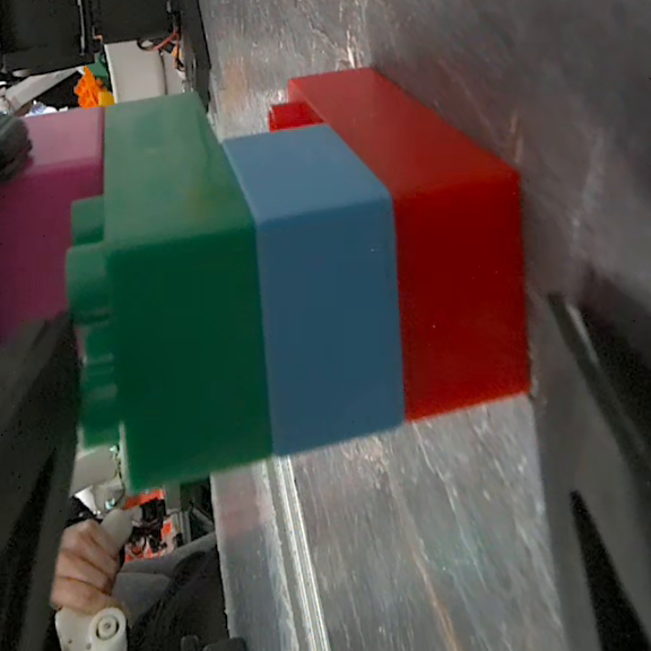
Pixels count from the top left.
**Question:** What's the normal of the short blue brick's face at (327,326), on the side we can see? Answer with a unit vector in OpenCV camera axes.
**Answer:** [0.29, 0.44, -0.85]

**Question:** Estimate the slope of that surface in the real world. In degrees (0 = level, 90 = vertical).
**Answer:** 89°.

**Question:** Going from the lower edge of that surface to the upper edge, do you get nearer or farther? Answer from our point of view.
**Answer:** Nearer.

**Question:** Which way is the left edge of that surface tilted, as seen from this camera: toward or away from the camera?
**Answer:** Toward.

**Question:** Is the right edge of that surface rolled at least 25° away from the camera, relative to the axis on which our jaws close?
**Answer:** Nope.

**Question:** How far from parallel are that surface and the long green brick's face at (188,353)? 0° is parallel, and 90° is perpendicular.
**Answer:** 2°.

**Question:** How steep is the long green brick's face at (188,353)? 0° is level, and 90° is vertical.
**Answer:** 90°.

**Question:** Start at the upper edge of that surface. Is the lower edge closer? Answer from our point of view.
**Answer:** Nope.

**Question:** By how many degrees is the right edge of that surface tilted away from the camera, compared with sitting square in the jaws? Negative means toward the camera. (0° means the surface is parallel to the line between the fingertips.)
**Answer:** 14

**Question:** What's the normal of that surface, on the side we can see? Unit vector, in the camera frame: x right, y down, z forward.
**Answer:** [0.28, 0.42, -0.86]

